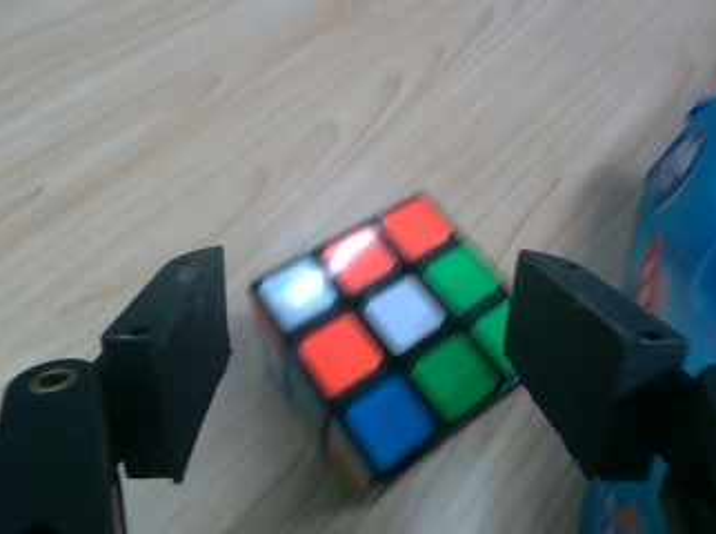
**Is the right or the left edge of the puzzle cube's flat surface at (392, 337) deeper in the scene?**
Right

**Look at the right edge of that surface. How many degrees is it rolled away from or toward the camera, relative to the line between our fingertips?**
3 degrees away

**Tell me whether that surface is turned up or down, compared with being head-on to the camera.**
Up

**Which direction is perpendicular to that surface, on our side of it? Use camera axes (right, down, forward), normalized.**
[0.10, -0.53, -0.84]

